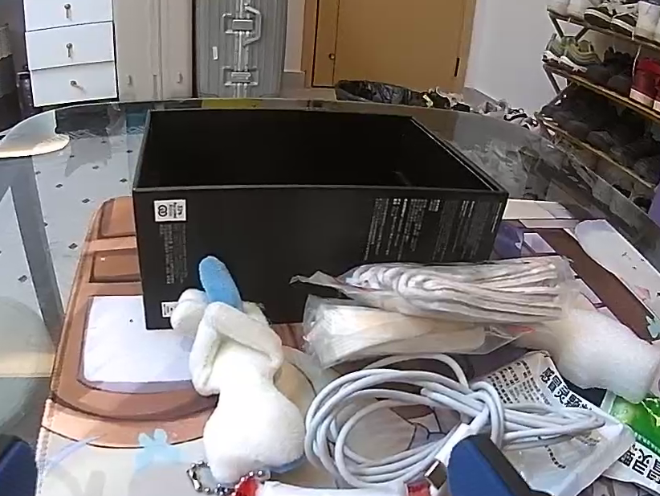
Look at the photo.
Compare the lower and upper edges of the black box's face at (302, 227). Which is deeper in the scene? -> The lower edge.
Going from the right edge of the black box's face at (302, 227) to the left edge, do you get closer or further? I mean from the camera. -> Closer.
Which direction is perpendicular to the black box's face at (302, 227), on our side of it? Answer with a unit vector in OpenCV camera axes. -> x=0.26, y=0.51, z=-0.82
